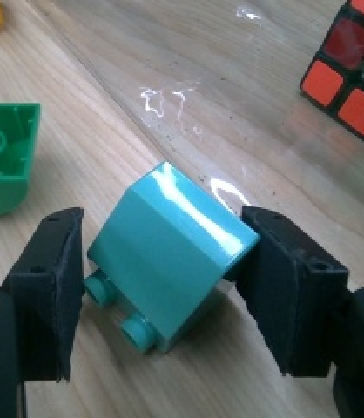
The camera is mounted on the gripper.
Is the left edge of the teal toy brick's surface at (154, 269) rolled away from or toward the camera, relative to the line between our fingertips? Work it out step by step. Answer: Normal (right, down, forward): [-0.37, -0.01, -0.93]
Line between the fingertips: [0.99, 0.01, 0.14]
Result: Away.
